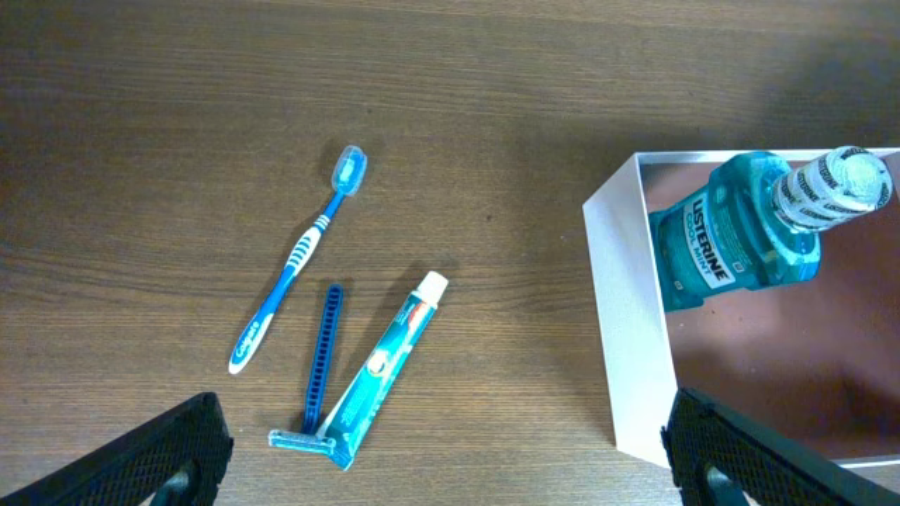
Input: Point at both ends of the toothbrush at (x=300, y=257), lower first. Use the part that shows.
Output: (x=230, y=372) and (x=365, y=151)
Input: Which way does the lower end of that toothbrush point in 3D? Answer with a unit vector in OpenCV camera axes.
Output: x=-0.44, y=0.86, z=-0.27
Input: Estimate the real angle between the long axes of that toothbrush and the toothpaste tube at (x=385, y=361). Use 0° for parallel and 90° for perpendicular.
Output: 6 degrees
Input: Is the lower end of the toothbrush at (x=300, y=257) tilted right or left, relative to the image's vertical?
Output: left
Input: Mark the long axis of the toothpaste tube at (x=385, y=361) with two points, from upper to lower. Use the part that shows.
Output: (x=439, y=274) and (x=325, y=458)
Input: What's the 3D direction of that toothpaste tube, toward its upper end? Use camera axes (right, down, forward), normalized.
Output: x=0.52, y=-0.83, z=0.19
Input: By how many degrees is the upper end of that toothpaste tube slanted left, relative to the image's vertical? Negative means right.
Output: -32
